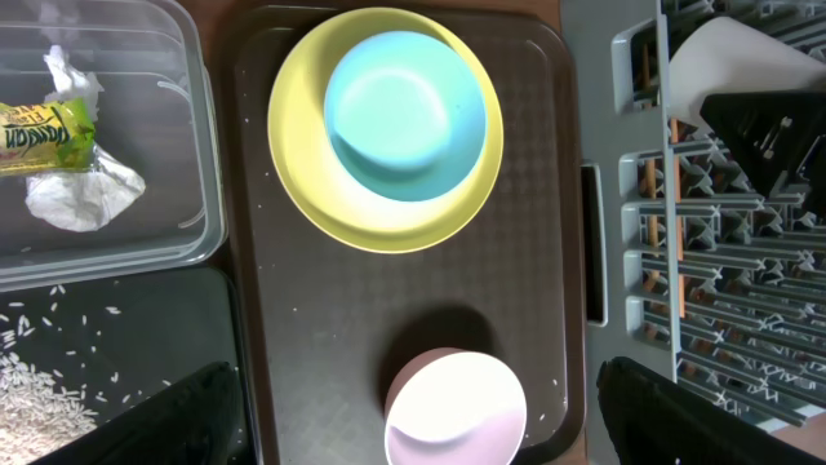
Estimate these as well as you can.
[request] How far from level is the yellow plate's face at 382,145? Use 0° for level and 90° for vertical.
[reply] 1°
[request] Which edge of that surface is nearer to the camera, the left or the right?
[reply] Left
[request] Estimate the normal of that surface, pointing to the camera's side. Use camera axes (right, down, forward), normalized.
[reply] [0.31, 0.07, -0.95]
